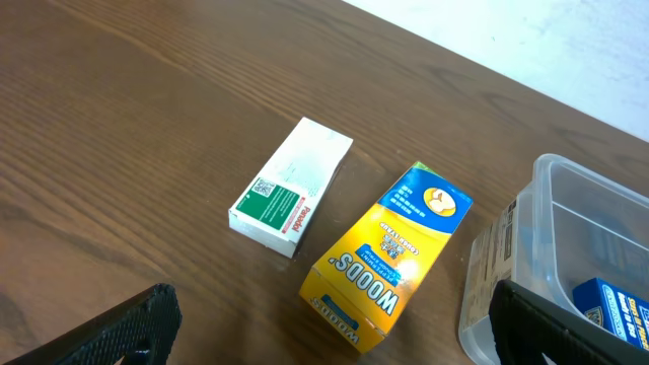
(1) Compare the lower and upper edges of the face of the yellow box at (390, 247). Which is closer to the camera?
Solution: Lower
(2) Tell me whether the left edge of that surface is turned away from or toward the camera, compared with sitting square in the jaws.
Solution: Toward
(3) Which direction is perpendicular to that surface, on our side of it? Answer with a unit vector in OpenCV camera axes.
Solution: x=0.23, y=-0.62, z=-0.75
